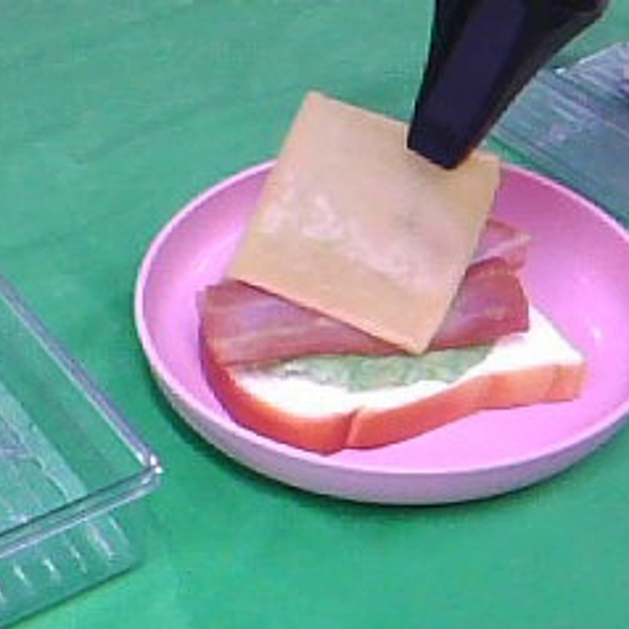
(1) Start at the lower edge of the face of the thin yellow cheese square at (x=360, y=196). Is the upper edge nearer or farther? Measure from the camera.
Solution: farther
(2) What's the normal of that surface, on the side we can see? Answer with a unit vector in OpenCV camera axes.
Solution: x=-0.09, y=-0.21, z=-0.97
